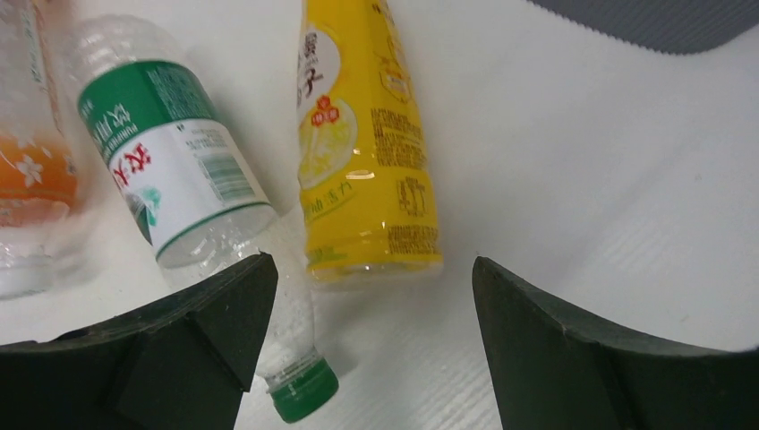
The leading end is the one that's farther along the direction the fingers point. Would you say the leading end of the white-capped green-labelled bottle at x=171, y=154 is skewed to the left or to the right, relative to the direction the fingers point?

left

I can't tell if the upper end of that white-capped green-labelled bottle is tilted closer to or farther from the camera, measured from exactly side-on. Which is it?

farther

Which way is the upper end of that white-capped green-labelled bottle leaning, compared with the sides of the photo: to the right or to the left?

left

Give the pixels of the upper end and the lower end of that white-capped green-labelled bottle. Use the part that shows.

x=101, y=16 and x=229, y=266

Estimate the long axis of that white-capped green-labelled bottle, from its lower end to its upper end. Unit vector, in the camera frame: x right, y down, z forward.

[-0.50, -0.86, 0.13]

